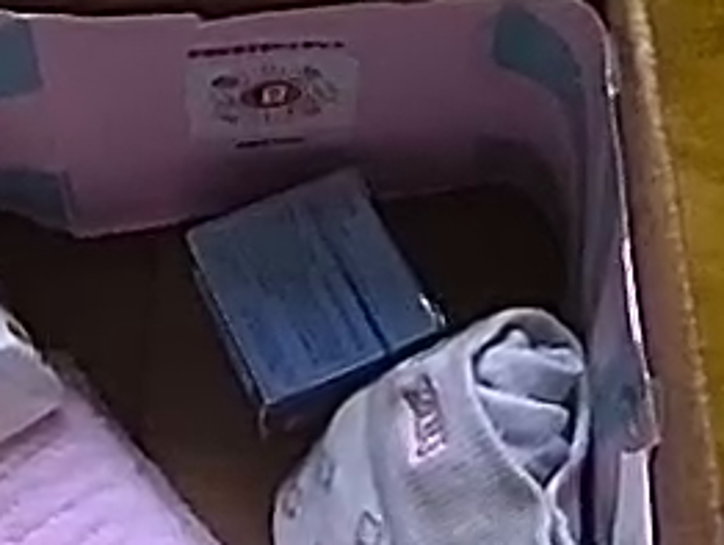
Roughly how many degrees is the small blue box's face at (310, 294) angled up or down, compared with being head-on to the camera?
up by 14 degrees
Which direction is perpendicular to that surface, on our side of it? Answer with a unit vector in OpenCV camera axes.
x=-0.01, y=-0.25, z=-0.97
